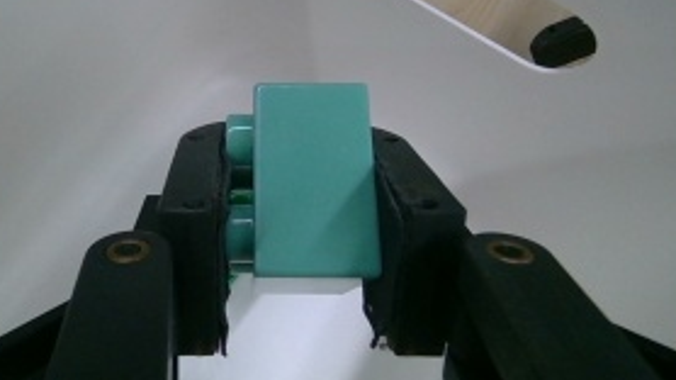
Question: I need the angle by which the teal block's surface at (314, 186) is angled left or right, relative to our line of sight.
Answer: 4° right.

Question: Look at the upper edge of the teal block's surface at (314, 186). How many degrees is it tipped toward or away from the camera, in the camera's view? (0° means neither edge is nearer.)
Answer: 16° away.

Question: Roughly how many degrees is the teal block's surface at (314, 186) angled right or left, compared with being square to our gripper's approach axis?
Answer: 4° left.

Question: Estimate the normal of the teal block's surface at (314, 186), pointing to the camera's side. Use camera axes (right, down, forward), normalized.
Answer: x=0.10, y=-0.27, z=-0.96

